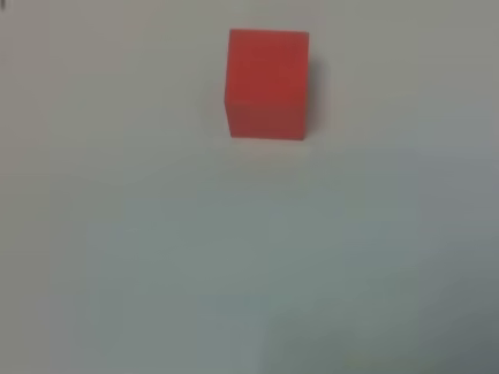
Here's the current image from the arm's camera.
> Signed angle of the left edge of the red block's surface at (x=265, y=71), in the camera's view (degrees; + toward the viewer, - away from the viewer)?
-3
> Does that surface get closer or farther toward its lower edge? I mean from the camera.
Closer.
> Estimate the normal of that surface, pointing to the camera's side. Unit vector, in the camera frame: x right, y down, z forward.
x=-0.07, y=-0.43, z=-0.90
